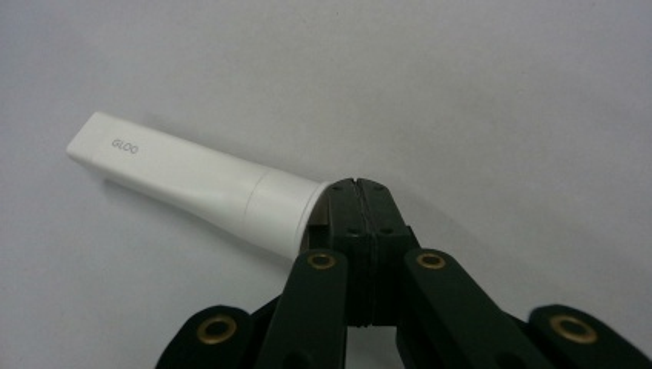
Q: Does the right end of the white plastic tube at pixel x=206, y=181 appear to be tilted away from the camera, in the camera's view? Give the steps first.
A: Ends: right x=311, y=223; left x=76, y=129
Axis, left to right (right, down, forward): [0.91, 0.32, -0.28]
Result: nope
